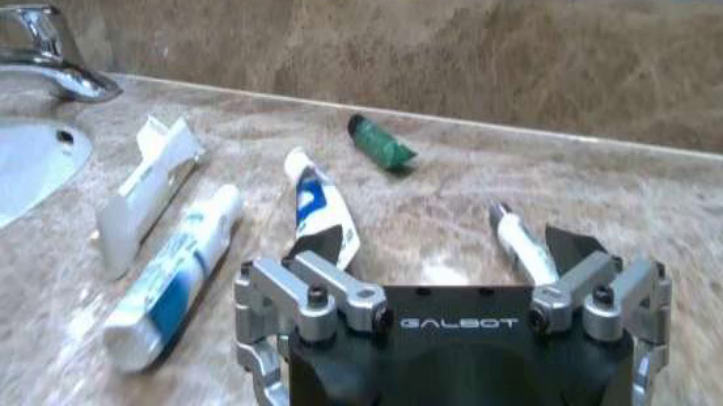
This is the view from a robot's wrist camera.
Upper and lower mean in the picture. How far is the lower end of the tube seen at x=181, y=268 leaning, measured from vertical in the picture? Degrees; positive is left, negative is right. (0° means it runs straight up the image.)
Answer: 34
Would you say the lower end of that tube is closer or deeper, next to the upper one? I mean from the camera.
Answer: Closer
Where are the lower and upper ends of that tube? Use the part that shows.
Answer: x=115, y=365 and x=235, y=186
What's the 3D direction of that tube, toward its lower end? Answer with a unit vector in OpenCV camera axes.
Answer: x=-0.19, y=0.54, z=-0.82
